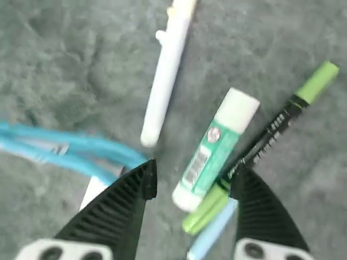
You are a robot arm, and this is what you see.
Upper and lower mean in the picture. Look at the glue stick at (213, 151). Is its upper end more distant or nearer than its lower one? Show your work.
Ends: upper (245, 93); lower (181, 209)
Axis, lower to upper (right, down, forward): [0.43, -0.87, -0.23]
Result: nearer
